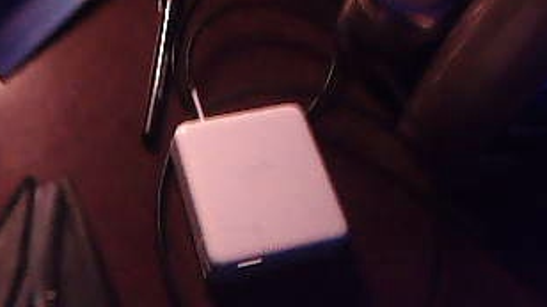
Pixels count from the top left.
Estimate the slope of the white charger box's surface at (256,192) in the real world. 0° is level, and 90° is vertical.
1°
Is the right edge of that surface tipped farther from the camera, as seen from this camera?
Yes
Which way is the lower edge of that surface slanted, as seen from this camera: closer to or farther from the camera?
Closer
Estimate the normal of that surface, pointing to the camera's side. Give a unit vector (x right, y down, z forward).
x=0.25, y=-0.39, z=-0.89
